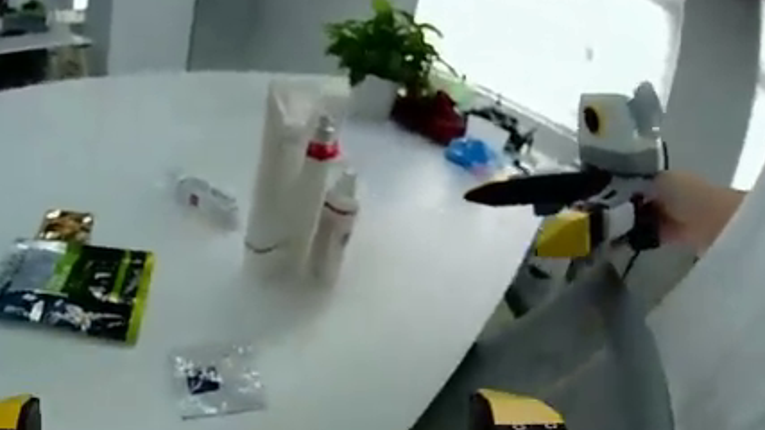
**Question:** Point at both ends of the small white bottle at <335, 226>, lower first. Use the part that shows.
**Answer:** <319, 281> and <350, 169>

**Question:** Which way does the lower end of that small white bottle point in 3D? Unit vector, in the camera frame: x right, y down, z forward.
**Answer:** [-0.29, 0.88, 0.37]

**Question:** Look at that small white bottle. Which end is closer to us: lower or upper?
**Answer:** upper

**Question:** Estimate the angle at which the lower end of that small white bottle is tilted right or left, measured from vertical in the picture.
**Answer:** 15 degrees left

